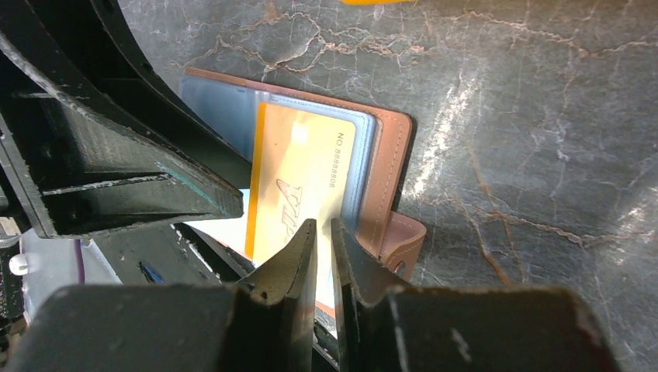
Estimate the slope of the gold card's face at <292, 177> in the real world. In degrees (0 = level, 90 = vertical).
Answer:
5°
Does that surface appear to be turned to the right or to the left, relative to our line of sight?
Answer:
left
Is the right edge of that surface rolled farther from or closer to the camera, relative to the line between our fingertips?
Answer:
closer
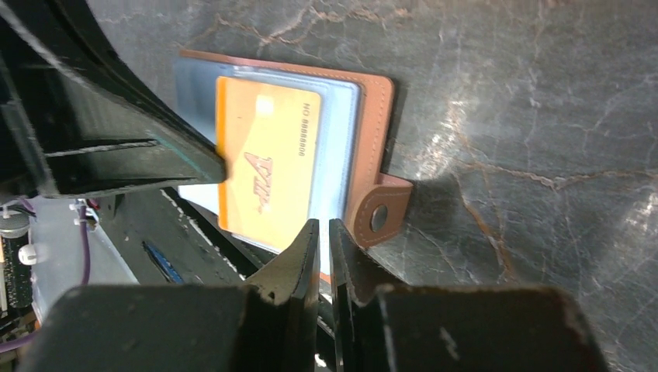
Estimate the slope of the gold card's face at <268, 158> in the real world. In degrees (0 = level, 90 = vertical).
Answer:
20°
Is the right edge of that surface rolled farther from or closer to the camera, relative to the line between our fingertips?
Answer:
closer
